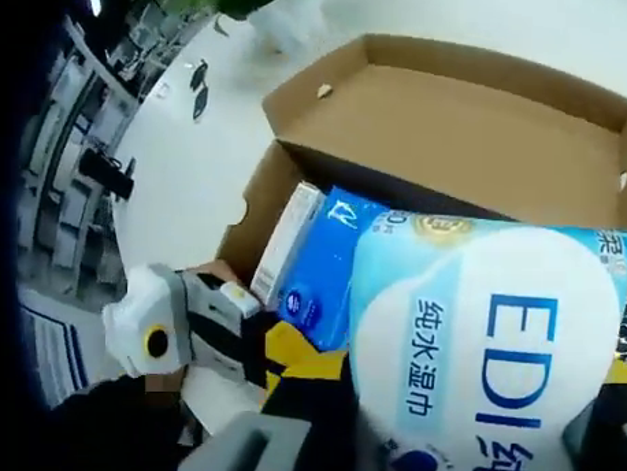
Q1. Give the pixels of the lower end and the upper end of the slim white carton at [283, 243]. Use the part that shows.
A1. [258, 303] and [312, 185]

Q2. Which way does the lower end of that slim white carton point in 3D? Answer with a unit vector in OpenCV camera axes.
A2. (-0.45, 0.89, -0.04)

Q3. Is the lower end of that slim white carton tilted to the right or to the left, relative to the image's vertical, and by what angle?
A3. 25° left.

